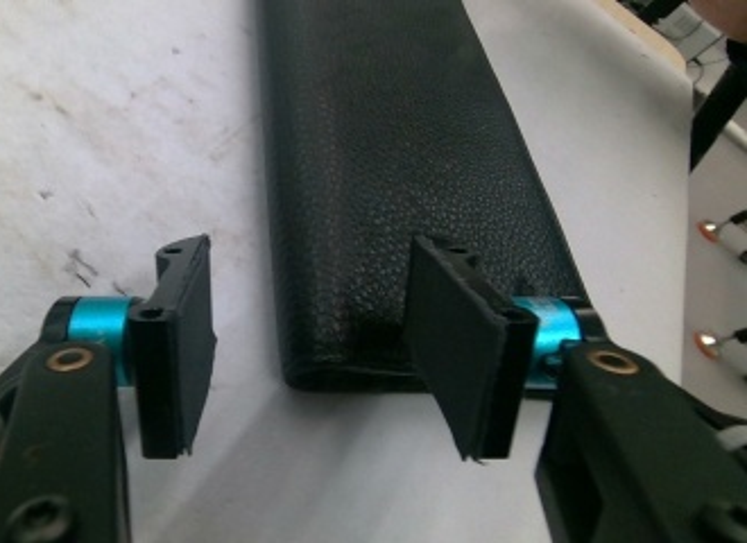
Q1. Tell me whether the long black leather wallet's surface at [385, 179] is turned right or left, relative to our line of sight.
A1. right

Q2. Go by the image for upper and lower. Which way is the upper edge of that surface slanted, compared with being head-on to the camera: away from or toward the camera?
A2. away from the camera

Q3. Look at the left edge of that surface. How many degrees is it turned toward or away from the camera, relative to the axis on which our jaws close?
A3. toward the camera by 18 deg

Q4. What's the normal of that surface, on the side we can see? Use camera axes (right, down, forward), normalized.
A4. (0.48, -0.47, -0.74)

